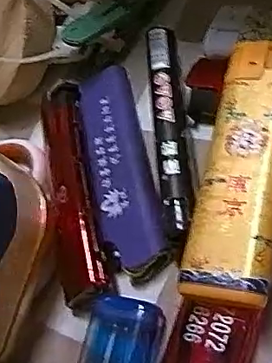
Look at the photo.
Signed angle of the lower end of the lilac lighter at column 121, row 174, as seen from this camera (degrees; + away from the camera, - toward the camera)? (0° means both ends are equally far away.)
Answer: -33
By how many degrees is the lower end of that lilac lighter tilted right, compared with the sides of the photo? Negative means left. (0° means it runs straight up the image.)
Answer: 12
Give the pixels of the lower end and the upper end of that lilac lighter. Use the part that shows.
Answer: column 146, row 280 and column 100, row 67
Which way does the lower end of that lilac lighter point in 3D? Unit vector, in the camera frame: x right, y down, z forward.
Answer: (0.19, 0.84, -0.51)
